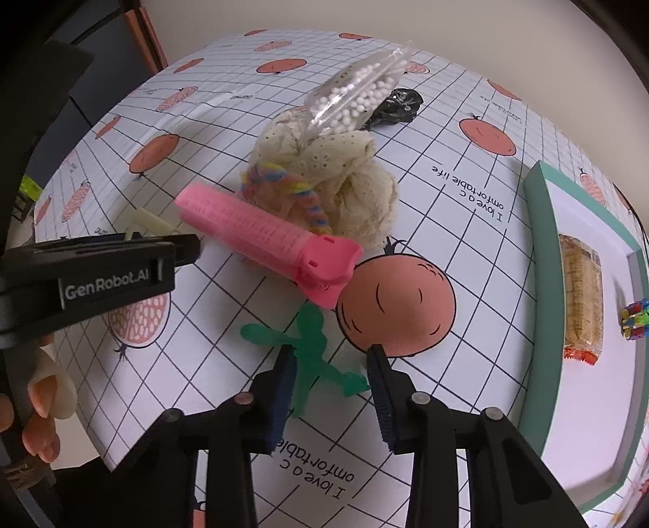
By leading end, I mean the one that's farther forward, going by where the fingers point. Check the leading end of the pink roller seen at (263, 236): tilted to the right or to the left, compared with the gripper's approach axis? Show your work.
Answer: Ends: left (179, 192); right (348, 282)
Axis, right to left (right, down, forward): [-0.86, -0.47, 0.21]
Fingers: [0.02, -0.17, 0.99]
Result: left
